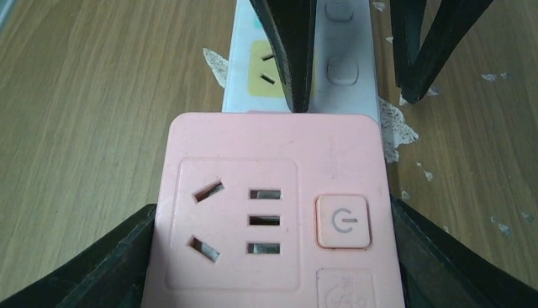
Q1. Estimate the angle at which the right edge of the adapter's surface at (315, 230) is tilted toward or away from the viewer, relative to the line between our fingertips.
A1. away by 1°

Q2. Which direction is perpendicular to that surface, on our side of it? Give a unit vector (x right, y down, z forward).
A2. [0.00, -0.31, -0.95]

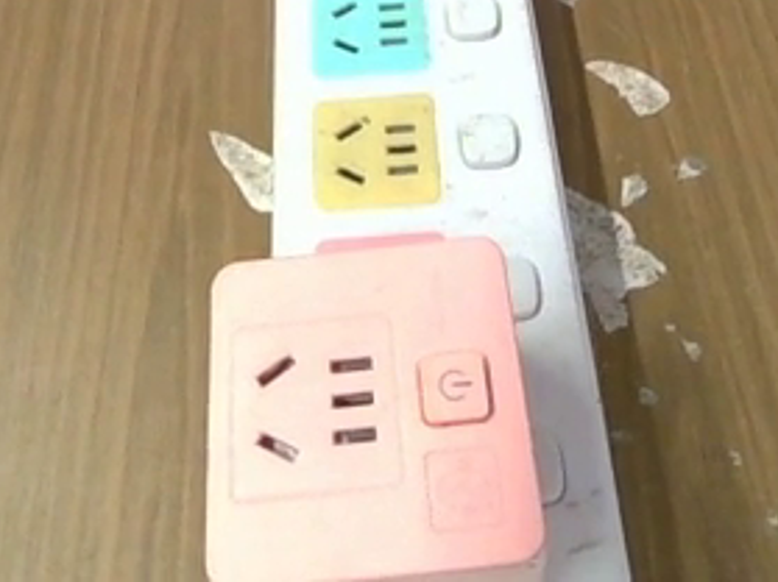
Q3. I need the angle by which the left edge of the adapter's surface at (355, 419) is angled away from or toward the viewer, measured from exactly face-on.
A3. away by 7°

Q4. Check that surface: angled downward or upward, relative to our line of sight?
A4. up

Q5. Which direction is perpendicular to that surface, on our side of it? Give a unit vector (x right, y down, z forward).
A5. [-0.09, -0.37, -0.93]

